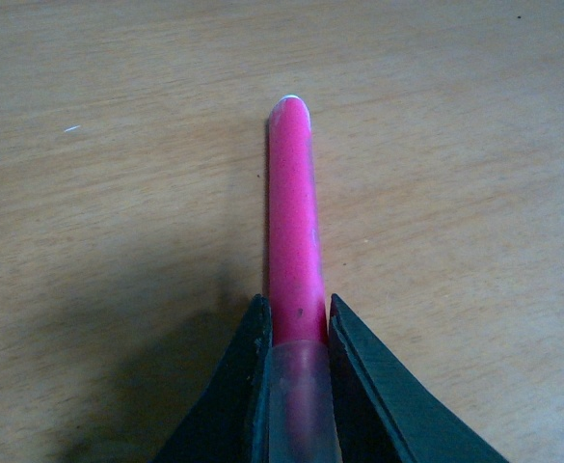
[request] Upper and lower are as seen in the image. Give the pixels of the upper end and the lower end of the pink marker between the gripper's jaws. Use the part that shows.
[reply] (x=289, y=95) and (x=298, y=344)
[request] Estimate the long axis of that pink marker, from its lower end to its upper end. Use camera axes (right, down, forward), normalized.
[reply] [-0.01, -0.81, 0.59]
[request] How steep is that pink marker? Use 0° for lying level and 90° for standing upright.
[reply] 1 degree
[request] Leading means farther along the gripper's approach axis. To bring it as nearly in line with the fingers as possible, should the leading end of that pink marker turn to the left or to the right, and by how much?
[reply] turn it 1 degree left
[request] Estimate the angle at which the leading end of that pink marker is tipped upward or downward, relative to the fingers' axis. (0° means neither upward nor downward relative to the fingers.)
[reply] 25 degrees up
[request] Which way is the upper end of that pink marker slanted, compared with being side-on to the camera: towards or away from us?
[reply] away
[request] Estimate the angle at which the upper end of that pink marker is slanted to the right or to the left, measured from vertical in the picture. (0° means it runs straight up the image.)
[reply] 2 degrees left
